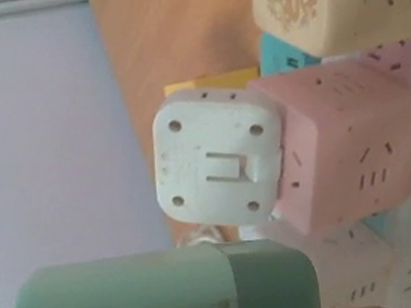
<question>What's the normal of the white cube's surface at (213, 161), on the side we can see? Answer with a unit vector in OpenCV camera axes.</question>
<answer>(-0.13, 0.48, -0.87)</answer>
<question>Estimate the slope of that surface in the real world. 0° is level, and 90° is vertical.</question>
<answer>56 deg.</answer>
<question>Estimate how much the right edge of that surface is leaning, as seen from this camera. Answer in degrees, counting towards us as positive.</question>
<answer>8</answer>
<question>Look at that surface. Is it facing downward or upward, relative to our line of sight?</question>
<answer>Down.</answer>
